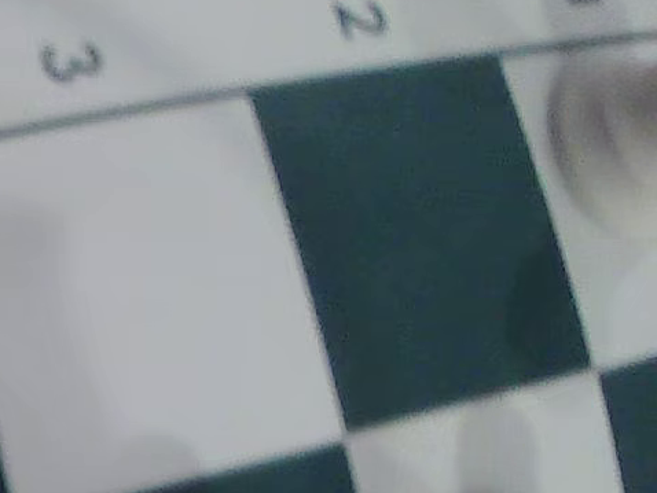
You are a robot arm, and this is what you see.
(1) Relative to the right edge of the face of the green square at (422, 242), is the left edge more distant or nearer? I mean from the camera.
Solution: nearer
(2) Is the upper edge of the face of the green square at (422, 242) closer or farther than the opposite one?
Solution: farther
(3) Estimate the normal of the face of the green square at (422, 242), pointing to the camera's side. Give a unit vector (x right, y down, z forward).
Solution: [0.36, -0.25, -0.90]
